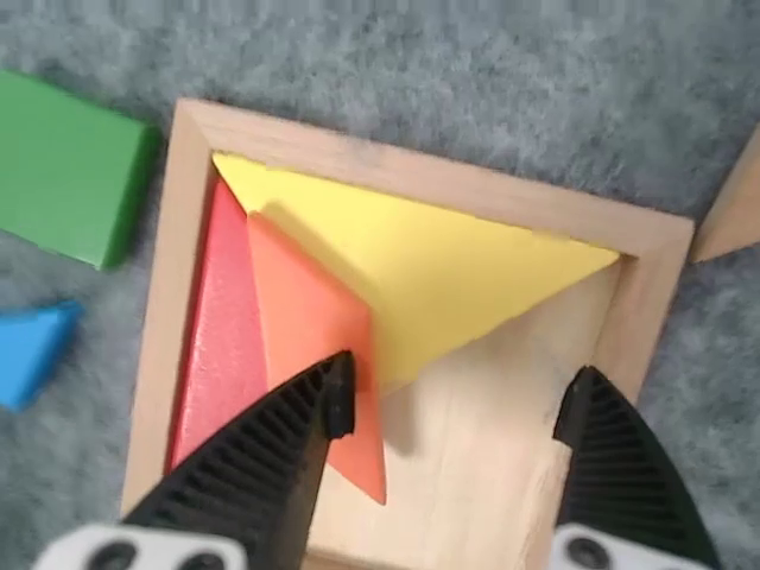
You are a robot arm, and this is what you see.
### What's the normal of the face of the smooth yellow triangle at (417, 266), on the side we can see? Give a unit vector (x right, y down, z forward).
[-0.04, 0.25, -0.97]

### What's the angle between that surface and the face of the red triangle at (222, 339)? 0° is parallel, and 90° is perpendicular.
3 degrees

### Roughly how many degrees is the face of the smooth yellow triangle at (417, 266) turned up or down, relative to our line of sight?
13 degrees down

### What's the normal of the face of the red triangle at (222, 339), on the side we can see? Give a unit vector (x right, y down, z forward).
[-0.09, 0.23, -0.97]

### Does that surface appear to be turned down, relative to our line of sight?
yes

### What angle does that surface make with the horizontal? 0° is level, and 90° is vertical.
2 degrees

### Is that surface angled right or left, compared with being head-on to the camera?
left

